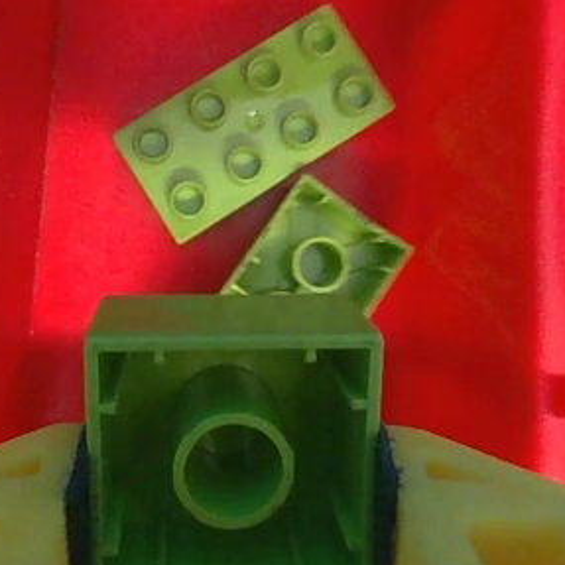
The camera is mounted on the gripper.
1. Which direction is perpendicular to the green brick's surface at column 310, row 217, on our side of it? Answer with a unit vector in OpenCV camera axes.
x=0.02, y=0.07, z=-1.00
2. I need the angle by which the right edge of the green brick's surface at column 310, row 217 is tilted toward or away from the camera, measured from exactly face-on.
3 degrees away.
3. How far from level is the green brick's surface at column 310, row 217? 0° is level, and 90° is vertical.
7 degrees.
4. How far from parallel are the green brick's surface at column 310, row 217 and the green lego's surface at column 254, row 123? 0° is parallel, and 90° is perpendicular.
6 degrees.
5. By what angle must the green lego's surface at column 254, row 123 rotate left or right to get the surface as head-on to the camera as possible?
Turn it 5 degrees left.
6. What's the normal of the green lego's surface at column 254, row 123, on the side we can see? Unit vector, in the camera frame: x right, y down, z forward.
x=0.12, y=0.04, z=-0.99
